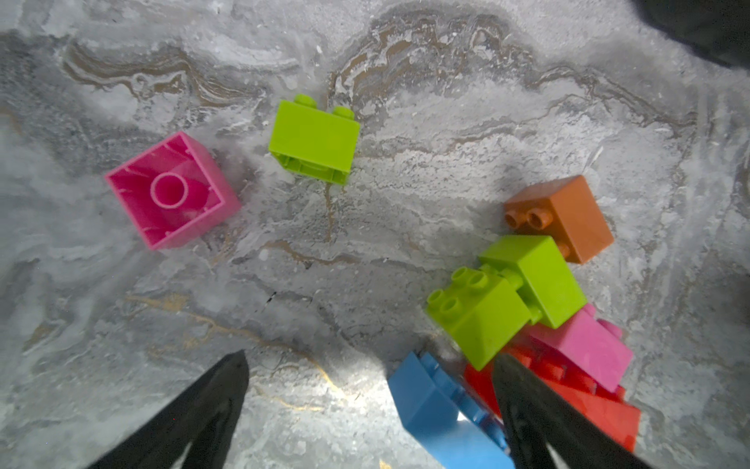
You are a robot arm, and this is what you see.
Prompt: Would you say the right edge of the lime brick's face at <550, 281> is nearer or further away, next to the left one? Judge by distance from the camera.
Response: Further away.

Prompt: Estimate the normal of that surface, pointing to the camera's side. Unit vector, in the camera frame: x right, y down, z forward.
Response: (0.14, 0.00, -0.99)

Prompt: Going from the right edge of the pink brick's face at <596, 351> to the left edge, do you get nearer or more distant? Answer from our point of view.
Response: Nearer.

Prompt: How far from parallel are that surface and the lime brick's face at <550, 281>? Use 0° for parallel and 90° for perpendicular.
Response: 0°.

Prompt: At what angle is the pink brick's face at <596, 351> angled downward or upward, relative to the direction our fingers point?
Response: 29° up.

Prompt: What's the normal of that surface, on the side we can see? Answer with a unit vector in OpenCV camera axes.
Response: (0.13, 0.01, -0.99)

